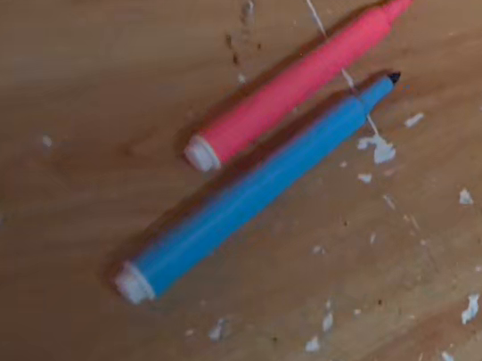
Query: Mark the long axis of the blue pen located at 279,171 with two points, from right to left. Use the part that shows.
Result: 398,74 and 124,296
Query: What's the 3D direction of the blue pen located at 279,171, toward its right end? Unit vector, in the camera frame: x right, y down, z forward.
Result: x=0.77, y=-0.59, z=0.25
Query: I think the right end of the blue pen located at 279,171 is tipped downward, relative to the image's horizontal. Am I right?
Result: no
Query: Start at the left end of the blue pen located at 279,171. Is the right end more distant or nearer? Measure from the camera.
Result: more distant
